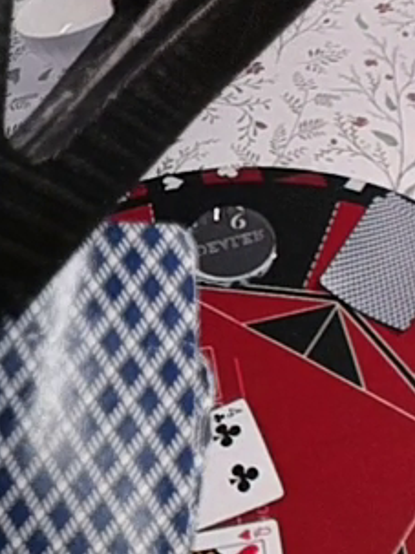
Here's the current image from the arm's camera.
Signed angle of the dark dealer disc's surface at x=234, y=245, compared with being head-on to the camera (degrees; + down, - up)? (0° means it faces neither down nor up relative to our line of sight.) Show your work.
Normal (right, down, forward): x=-0.11, y=-0.60, z=-0.79
Result: -40
